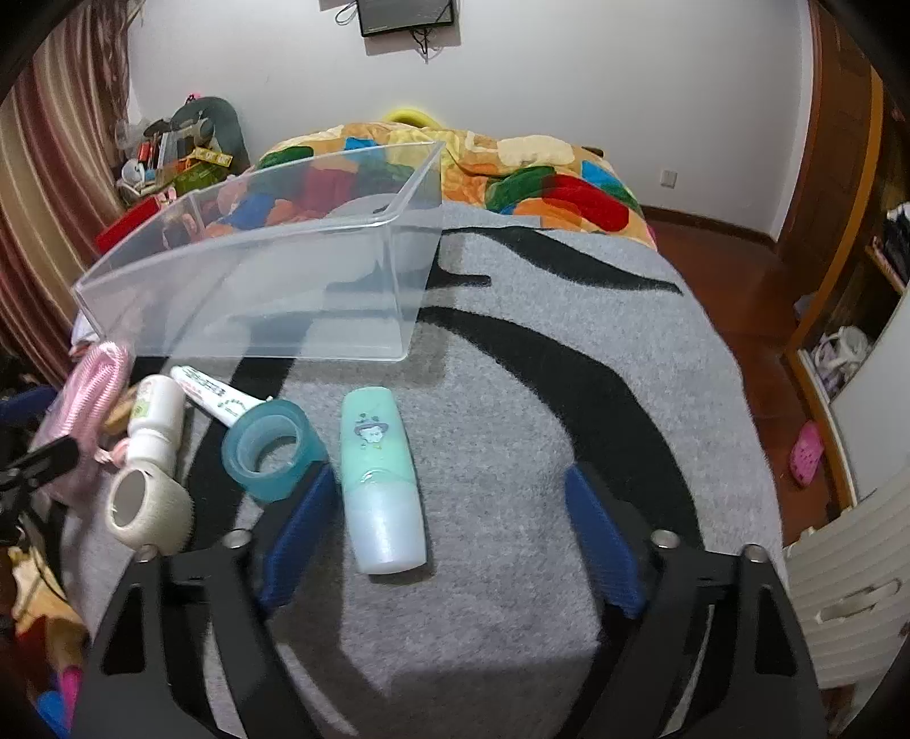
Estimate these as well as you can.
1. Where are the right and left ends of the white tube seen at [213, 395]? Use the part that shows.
[256, 419] and [171, 370]
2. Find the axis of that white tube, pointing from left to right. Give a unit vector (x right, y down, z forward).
(0.93, 0.27, -0.23)
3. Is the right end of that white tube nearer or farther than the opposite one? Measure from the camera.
nearer
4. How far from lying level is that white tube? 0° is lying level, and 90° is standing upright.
4°
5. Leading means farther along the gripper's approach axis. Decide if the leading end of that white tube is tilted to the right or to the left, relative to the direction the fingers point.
to the left
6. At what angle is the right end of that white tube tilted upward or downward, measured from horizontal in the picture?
30° downward
